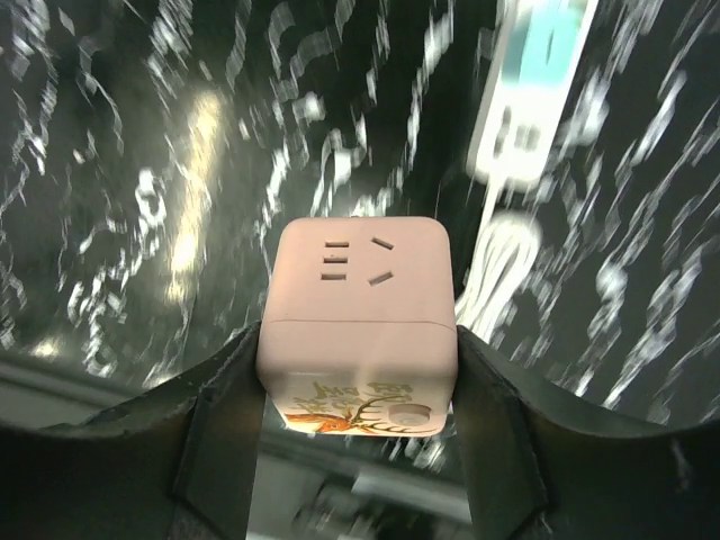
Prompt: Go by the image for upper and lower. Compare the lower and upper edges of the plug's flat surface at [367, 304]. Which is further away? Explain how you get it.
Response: Normal (right, down, forward): [-0.06, -0.61, -0.79]
Result: upper

